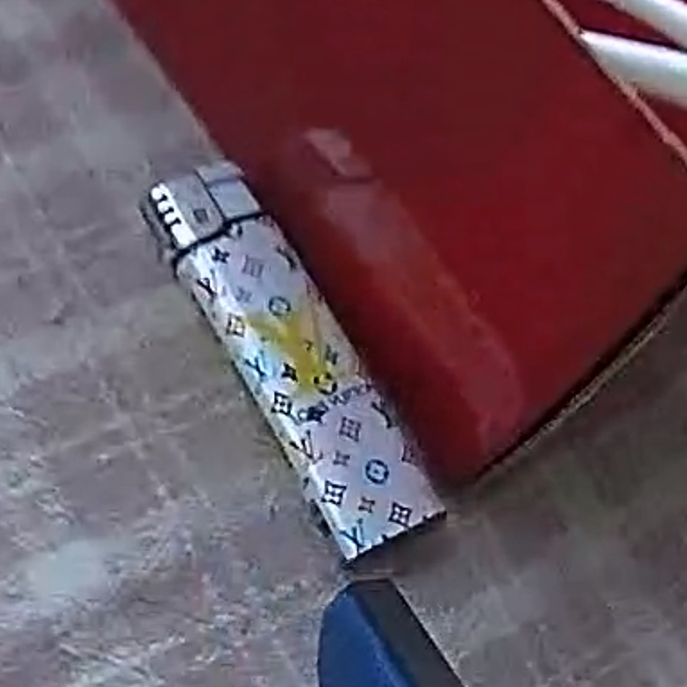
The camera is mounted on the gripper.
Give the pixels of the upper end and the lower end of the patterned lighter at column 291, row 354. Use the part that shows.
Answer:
column 180, row 170 and column 396, row 542
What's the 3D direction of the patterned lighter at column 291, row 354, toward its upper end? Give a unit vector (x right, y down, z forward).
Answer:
[-0.50, -0.80, 0.33]
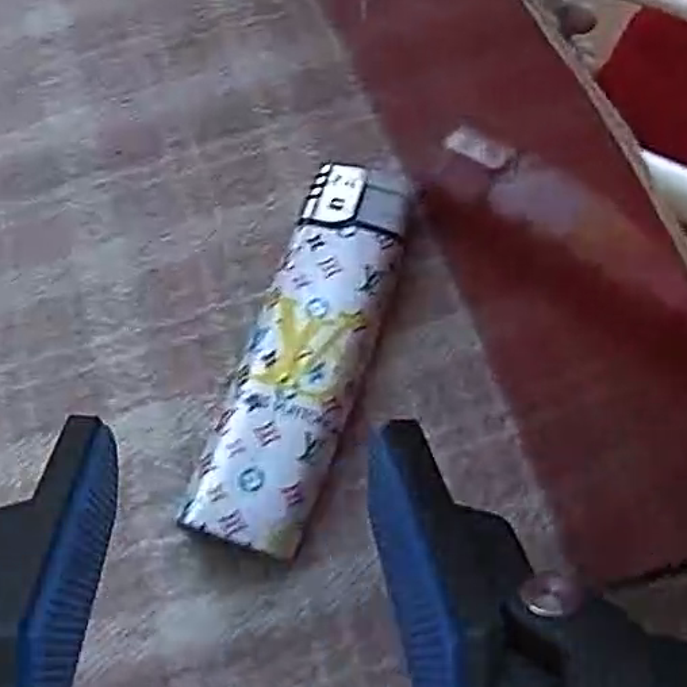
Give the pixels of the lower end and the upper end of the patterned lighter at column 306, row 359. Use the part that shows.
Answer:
column 237, row 549 and column 371, row 167
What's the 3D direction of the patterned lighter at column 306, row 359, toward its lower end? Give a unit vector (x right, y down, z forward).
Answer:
[-0.30, 0.90, -0.32]
